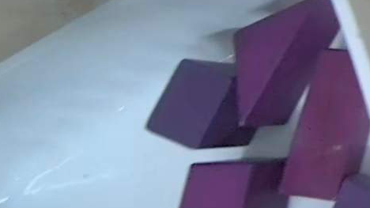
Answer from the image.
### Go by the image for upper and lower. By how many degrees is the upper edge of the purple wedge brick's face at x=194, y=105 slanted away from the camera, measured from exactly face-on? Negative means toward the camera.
7

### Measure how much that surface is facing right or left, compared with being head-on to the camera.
43° left

